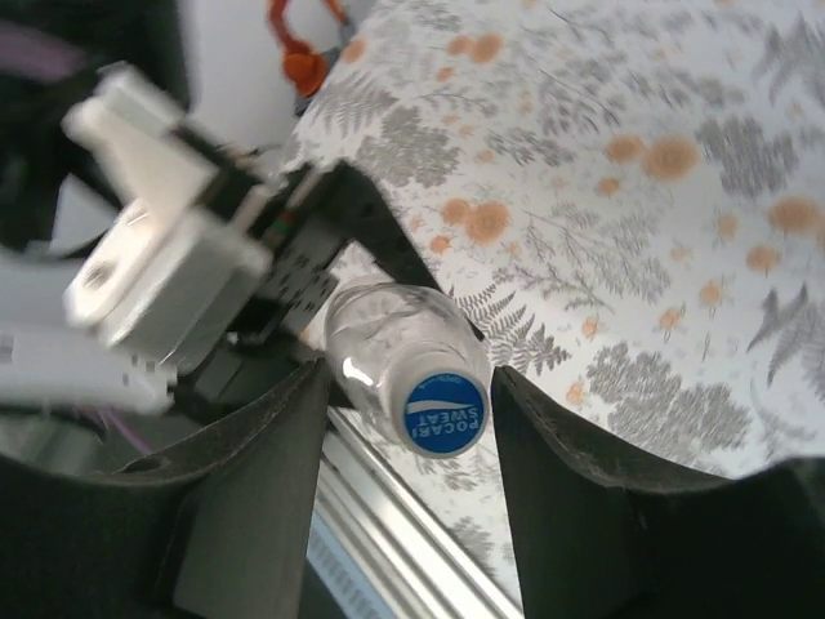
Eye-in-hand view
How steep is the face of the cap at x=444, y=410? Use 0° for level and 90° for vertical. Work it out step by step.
Normal (right, down, forward): [0.14, 0.10, -0.99]
Up: [-0.52, -0.26, -0.81]
Result: 45 degrees
